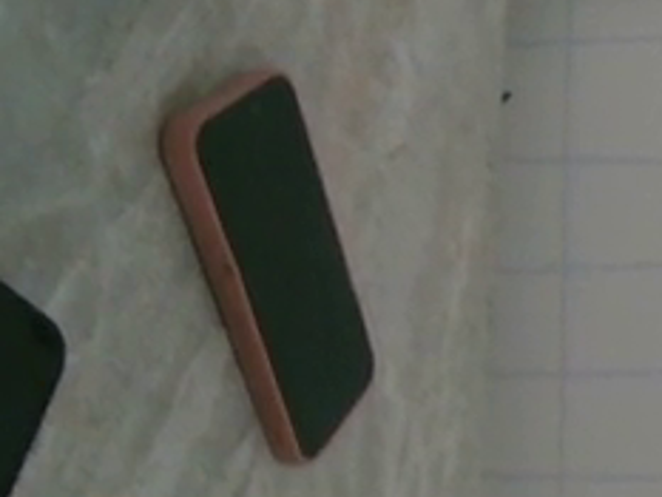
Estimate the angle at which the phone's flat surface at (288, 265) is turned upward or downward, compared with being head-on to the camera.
2 degrees upward
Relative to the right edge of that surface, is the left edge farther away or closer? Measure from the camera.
closer
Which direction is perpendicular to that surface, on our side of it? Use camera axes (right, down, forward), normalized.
[0.88, -0.02, -0.48]
